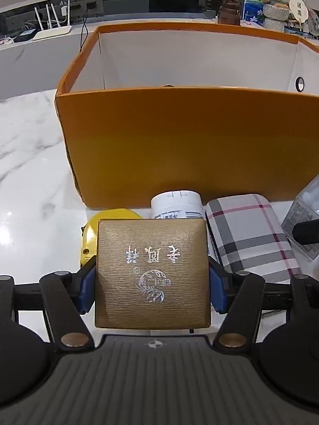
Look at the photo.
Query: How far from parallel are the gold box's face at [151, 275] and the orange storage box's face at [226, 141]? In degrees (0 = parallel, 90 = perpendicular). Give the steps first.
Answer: Normal (right, down, forward): x=-0.02, y=-0.31, z=-0.95
Other normal: x=0.06, y=0.78, z=-0.62
Result: 70°
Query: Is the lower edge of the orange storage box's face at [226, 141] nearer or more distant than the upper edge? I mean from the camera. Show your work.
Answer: Normal (right, down, forward): x=0.06, y=0.78, z=-0.62
Result: More distant
